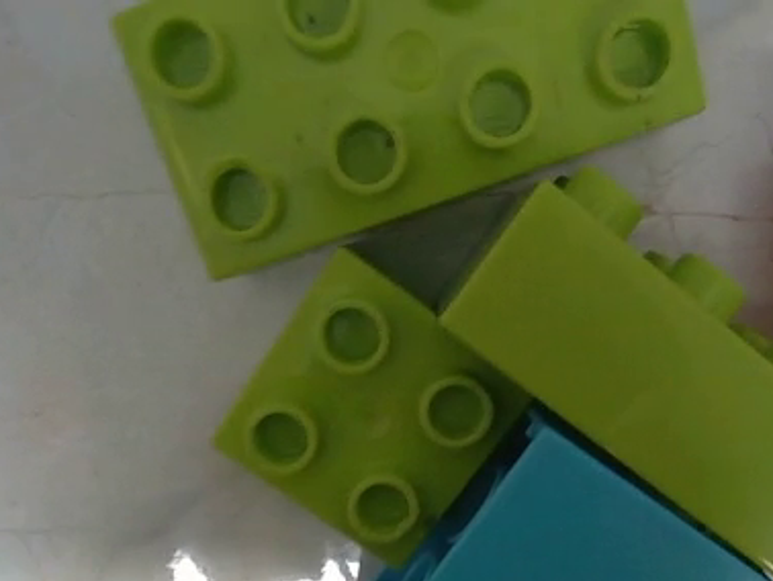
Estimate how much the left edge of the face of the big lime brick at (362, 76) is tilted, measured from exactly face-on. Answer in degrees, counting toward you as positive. -4
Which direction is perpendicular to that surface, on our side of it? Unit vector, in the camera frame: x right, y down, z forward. (-0.05, 0.08, -1.00)
